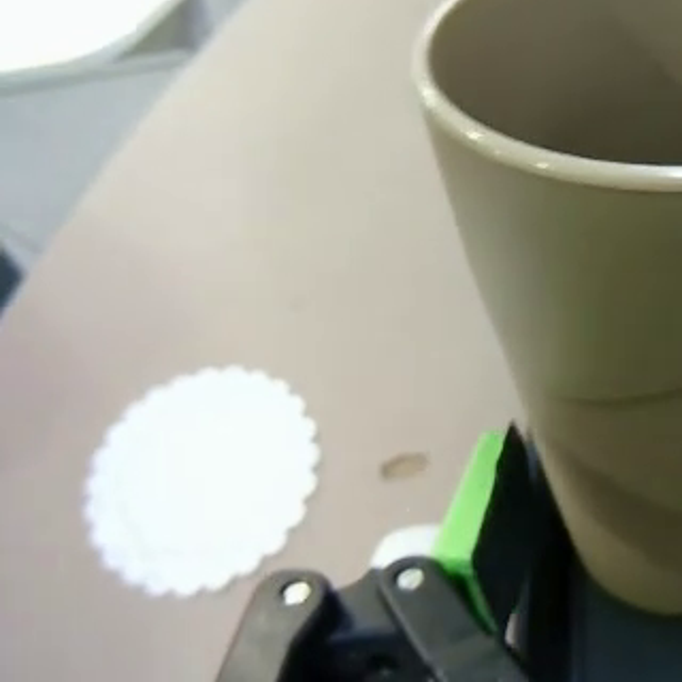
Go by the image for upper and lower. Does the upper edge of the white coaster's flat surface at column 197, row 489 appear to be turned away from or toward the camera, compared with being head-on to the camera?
Away.
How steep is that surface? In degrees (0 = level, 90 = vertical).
1°.
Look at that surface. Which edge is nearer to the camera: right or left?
Right.
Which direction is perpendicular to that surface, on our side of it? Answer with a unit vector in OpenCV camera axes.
(-0.30, -0.66, -0.69)
